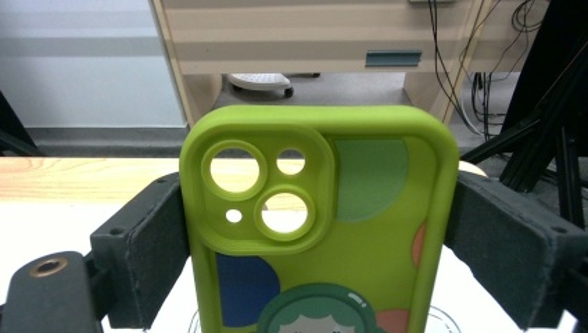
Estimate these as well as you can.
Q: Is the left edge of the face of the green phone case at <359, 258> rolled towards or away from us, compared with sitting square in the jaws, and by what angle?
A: 0°.
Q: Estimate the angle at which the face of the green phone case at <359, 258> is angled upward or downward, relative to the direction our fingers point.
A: 0°.
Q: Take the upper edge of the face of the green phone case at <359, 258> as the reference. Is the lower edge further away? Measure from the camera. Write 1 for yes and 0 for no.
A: 1
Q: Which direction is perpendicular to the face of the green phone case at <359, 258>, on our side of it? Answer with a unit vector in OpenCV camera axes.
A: (0.01, 0.31, -0.95)
